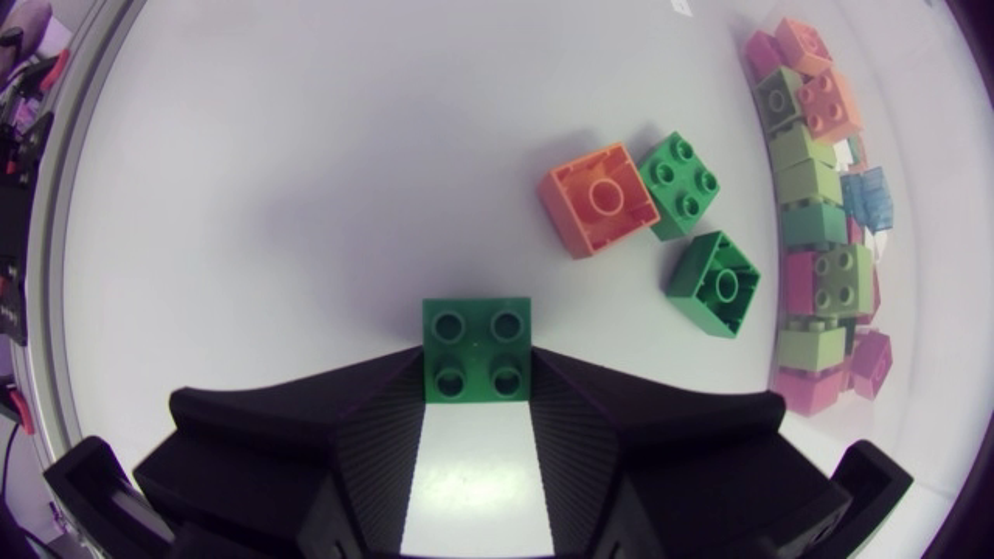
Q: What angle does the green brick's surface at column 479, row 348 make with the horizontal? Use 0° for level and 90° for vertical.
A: 6 degrees
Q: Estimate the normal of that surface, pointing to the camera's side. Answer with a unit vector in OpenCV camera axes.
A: (0.02, -0.05, -1.00)
